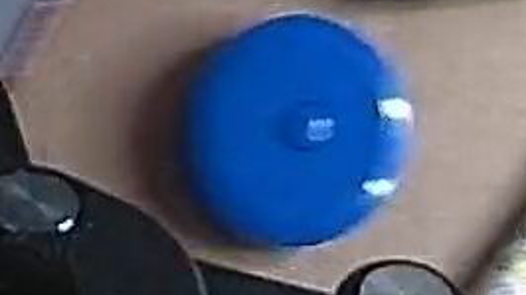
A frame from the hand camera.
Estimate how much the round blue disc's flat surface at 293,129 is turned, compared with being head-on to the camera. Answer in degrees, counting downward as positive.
-7
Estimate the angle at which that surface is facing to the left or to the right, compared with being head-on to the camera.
20 deg to the right
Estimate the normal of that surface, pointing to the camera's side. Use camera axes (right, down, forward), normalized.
[0.32, -0.10, -0.94]
